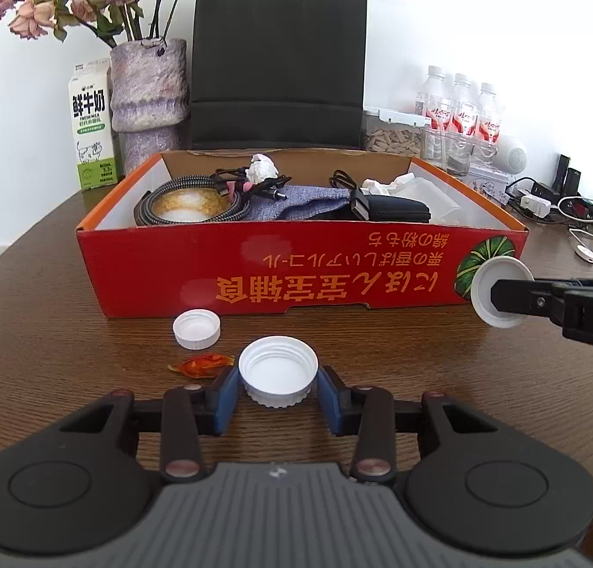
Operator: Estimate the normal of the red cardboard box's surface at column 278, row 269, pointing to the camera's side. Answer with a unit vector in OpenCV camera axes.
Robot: x=0.13, y=0.61, z=-0.78
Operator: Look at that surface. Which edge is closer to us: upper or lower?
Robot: upper
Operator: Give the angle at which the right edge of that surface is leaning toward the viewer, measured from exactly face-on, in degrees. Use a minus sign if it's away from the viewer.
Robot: -6
